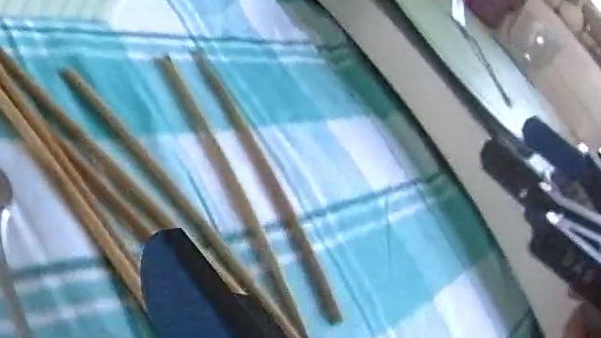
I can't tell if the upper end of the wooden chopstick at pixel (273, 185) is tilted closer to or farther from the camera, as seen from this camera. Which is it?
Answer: Farther from the camera.
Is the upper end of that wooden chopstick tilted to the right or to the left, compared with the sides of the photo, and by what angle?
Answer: 27° to the left.
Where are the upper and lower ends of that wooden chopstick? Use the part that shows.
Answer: (196, 51) and (338, 324)
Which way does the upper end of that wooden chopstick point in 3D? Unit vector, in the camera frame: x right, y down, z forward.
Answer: x=-0.49, y=-0.78, z=0.40
